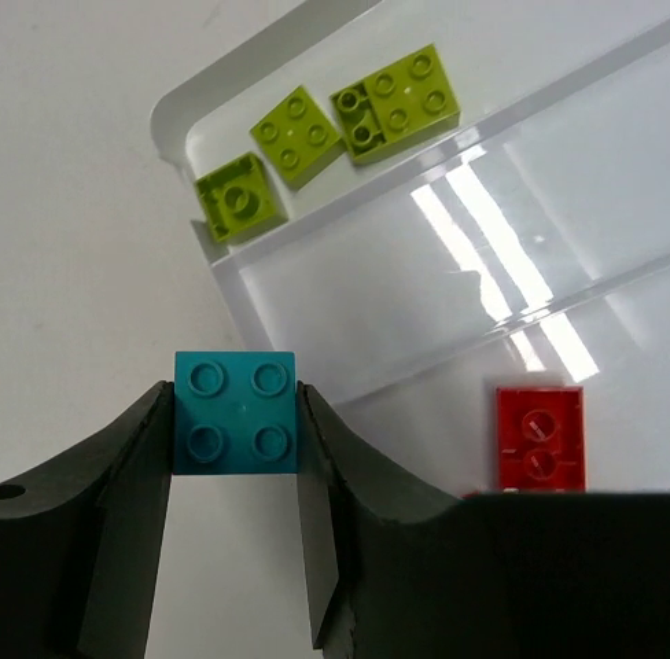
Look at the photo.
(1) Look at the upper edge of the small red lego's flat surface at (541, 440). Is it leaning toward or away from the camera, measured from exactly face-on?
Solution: toward
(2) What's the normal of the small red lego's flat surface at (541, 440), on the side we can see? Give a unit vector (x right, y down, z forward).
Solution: x=-0.19, y=0.09, z=-0.98
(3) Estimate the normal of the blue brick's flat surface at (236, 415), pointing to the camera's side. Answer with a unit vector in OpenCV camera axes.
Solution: x=0.23, y=-0.25, z=-0.94
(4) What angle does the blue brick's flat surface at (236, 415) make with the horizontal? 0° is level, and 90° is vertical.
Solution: 31 degrees
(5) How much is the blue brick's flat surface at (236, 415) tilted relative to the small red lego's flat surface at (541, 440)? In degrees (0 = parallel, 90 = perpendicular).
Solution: 32 degrees
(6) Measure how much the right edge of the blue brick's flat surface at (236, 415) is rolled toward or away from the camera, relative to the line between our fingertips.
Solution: away by 6 degrees
